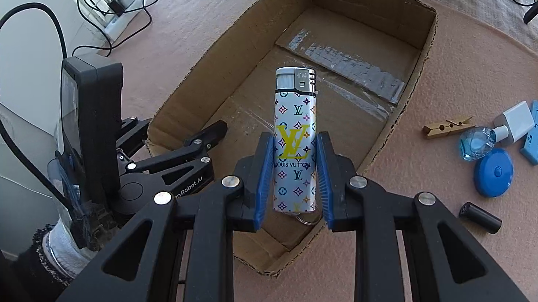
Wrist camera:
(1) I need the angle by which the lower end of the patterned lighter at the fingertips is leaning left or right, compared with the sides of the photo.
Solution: left by 1°
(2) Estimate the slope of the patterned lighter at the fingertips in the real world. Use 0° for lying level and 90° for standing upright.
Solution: 14°
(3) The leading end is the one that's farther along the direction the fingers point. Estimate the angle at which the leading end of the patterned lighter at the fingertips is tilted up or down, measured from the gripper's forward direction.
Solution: up by 60°
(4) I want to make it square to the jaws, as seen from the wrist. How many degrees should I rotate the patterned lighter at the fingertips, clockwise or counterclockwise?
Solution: 0°
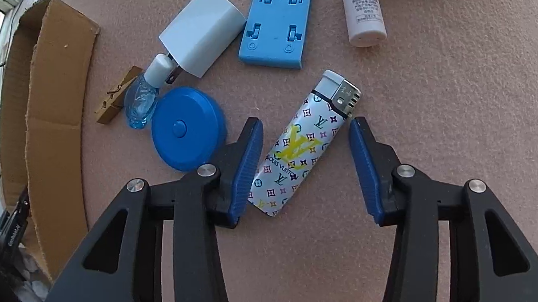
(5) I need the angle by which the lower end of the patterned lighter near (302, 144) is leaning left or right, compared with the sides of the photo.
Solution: left by 33°
